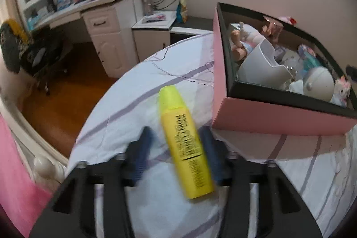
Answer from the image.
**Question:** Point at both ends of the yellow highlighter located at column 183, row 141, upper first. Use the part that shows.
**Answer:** column 166, row 86 and column 200, row 196

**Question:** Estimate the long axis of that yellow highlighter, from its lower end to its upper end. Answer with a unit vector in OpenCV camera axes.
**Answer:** x=-0.27, y=-0.88, z=0.39

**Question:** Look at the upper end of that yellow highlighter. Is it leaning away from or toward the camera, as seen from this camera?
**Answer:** away

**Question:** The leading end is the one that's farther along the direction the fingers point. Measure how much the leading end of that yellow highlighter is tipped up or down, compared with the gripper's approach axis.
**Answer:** 40 degrees up

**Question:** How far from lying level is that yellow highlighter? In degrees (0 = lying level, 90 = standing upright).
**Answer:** 5 degrees

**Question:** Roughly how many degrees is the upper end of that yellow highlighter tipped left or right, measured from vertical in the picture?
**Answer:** 17 degrees left

